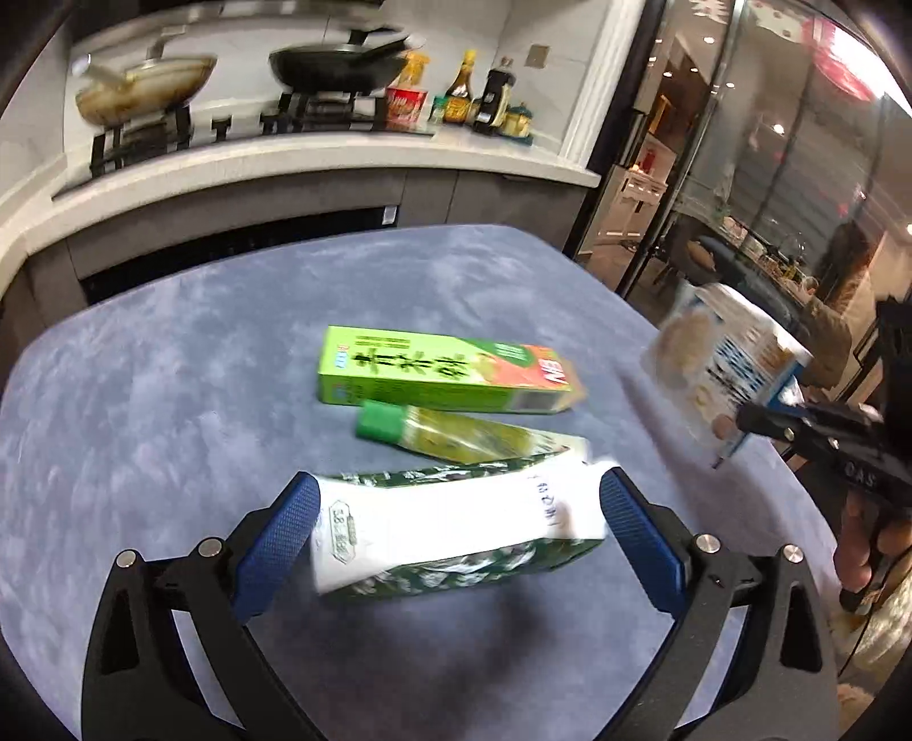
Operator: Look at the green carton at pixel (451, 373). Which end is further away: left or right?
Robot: Right
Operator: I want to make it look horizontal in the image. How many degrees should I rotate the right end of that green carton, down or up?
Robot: Turn it up by 6 deg
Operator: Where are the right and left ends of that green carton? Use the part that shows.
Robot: (584, 387) and (319, 359)
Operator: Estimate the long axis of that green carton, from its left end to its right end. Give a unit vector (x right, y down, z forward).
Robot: (0.97, 0.10, 0.21)
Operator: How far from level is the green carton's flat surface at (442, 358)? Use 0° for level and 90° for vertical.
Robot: 2 deg
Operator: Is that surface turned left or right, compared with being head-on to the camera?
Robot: Right
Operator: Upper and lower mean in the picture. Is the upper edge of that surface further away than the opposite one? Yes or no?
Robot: Yes
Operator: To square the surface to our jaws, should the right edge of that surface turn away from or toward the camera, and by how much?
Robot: Turn it toward the camera by 11 deg
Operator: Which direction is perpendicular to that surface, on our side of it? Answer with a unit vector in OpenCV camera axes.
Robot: (0.21, -0.66, -0.72)
